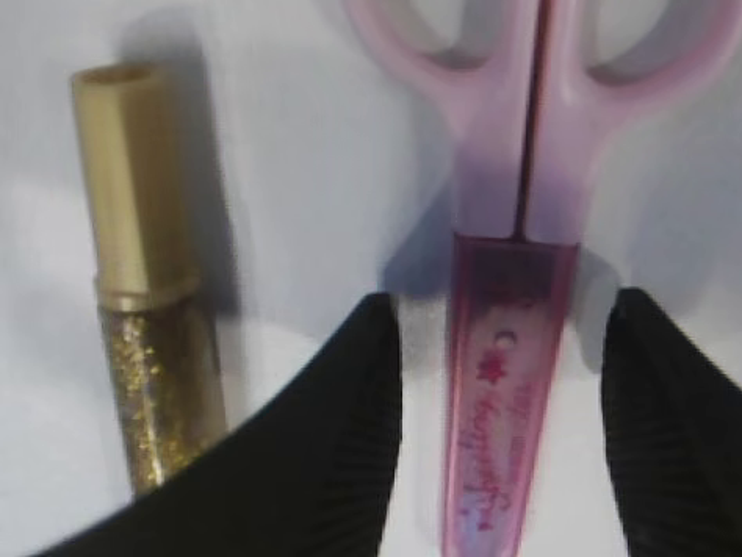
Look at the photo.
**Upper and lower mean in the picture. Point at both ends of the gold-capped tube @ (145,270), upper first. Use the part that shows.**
(107,66) and (183,480)

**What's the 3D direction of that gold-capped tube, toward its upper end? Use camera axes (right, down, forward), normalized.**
(-0.07, -0.87, -0.49)

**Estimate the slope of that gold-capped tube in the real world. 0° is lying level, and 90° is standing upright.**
2°

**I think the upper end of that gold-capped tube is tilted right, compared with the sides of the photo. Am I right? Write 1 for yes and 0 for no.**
0

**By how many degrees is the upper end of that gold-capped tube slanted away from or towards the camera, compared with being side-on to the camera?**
towards the camera by 28°

